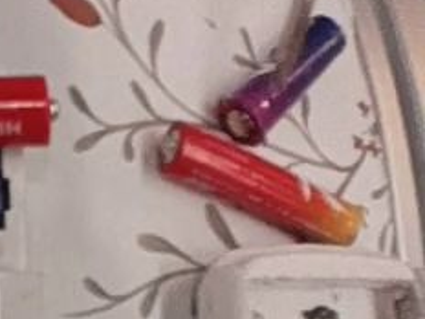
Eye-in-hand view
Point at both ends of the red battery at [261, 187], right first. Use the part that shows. [358, 238] and [162, 143]
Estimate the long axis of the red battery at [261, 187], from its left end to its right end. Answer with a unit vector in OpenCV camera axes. (0.86, 0.35, 0.37)
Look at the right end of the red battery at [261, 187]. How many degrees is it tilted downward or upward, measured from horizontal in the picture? Down by 26 deg
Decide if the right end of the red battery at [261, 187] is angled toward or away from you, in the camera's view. Away
